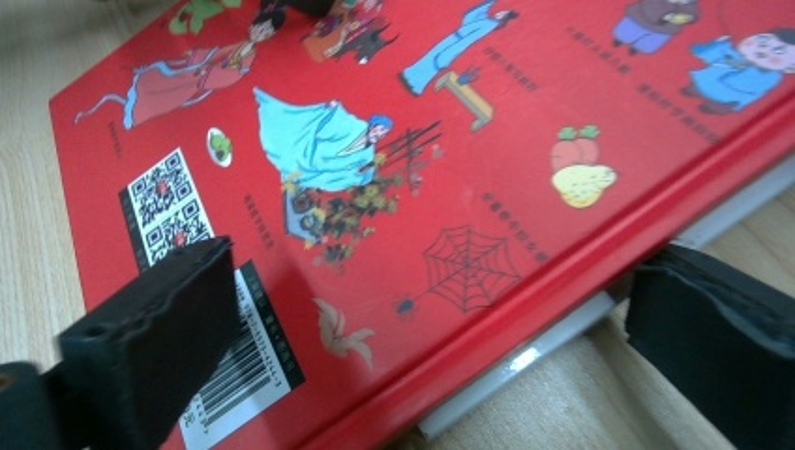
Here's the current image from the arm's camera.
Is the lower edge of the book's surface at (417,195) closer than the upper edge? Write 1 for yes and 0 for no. 1
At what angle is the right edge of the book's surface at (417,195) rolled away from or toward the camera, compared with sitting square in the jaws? Toward the camera by 16°.
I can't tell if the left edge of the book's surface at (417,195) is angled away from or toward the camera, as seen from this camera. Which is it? Away from the camera.
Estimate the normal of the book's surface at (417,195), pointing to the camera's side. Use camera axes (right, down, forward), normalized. x=-0.27, y=-0.37, z=-0.89
